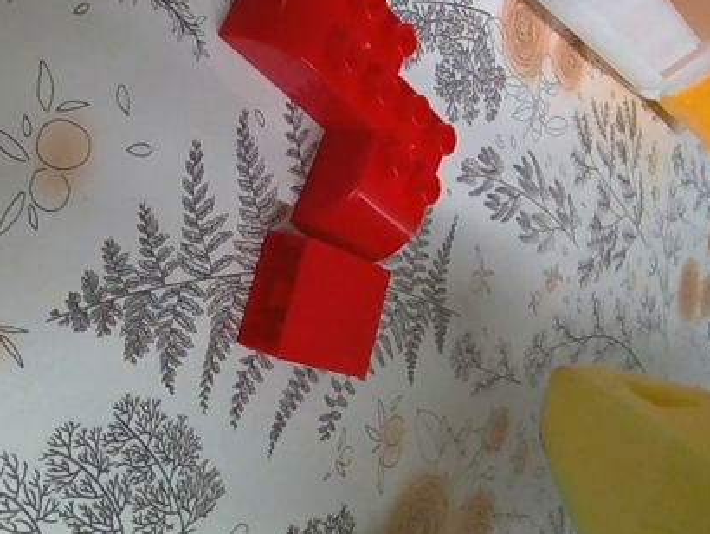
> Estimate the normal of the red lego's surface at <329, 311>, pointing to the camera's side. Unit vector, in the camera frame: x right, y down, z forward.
[0.77, 0.15, -0.62]
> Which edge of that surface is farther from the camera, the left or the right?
right
